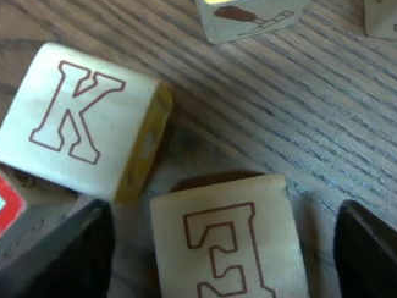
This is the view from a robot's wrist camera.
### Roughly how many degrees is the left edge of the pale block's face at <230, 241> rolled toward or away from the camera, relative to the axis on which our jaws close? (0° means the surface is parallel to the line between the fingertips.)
0 degrees

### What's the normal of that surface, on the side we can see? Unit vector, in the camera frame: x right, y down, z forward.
(-0.07, -0.09, -0.99)

